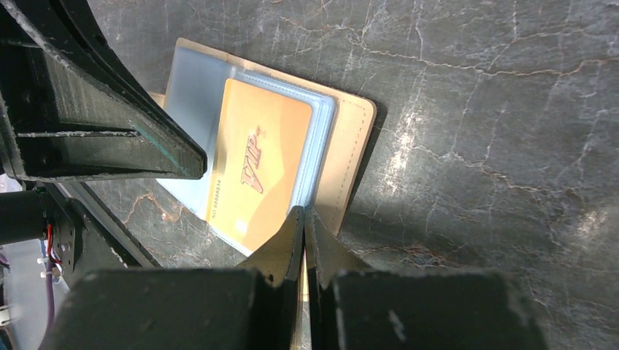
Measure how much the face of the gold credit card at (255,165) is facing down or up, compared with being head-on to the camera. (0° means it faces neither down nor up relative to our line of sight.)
down by 7 deg
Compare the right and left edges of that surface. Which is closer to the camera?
the right edge
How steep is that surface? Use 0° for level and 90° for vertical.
2 deg
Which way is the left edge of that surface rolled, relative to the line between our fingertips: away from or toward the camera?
away from the camera
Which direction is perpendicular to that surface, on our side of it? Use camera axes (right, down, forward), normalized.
[-0.58, 0.11, -0.80]
